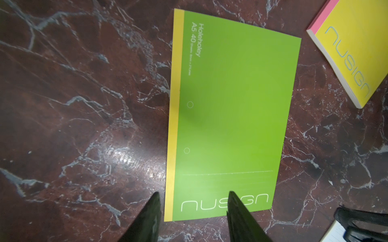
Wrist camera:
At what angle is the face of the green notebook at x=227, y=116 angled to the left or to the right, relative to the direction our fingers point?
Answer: 14° to the right.
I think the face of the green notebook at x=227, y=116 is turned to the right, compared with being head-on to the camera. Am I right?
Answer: Yes.
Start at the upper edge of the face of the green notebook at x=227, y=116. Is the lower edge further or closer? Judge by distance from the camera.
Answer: Further.
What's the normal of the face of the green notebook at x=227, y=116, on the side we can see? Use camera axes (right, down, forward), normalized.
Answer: [0.24, 0.18, -0.95]
